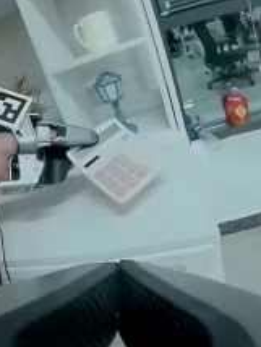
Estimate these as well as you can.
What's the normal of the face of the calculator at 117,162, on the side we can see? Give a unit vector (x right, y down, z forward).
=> (-0.10, -0.58, -0.81)
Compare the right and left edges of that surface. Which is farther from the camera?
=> The left edge
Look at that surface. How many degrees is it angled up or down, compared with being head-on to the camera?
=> 38 degrees up
